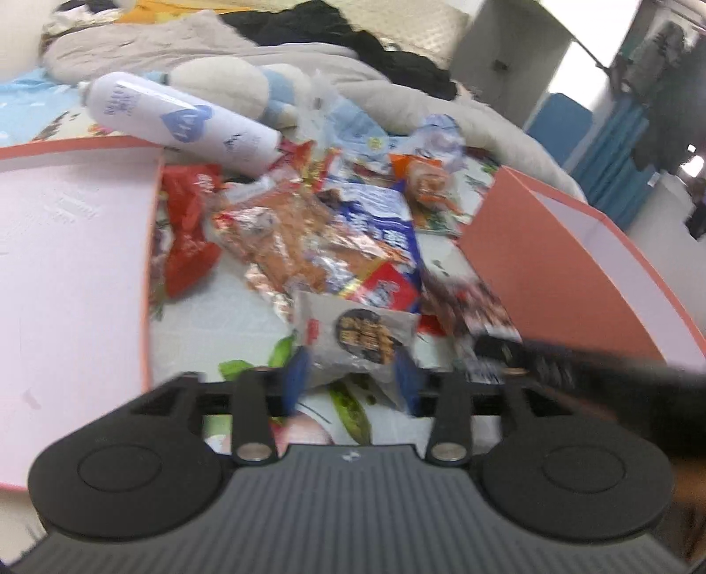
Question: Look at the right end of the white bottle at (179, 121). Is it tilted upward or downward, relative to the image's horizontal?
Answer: down

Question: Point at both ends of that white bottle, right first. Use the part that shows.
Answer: (276, 160) and (83, 90)

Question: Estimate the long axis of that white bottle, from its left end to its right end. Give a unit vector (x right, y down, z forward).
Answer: (0.78, 0.23, 0.58)

